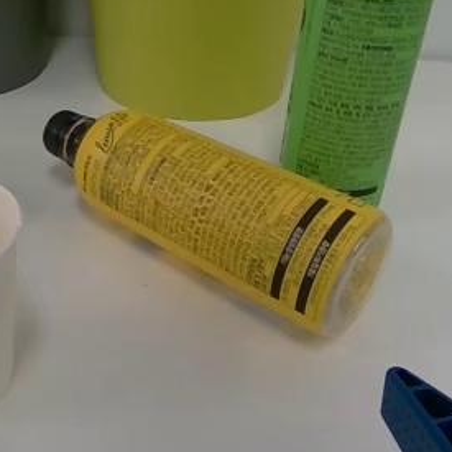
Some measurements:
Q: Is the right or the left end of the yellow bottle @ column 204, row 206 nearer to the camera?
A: Right
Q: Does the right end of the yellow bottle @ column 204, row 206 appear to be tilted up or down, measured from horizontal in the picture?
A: Down
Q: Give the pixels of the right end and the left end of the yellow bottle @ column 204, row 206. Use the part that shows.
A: column 369, row 289 and column 46, row 126
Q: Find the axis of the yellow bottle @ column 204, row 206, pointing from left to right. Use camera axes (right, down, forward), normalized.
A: [0.79, 0.41, -0.45]
